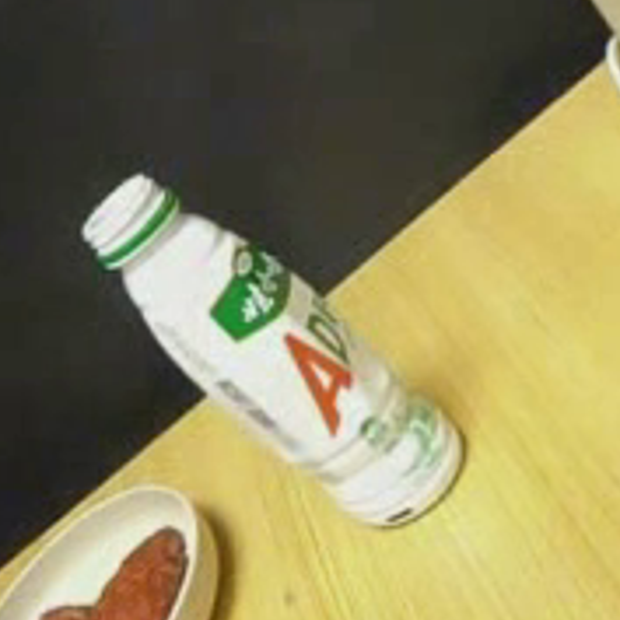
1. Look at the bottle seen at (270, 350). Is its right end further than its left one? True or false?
true
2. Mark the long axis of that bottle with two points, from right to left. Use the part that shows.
(438, 500) and (106, 197)
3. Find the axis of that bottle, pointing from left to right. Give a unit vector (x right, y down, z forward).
(0.66, 0.70, 0.26)
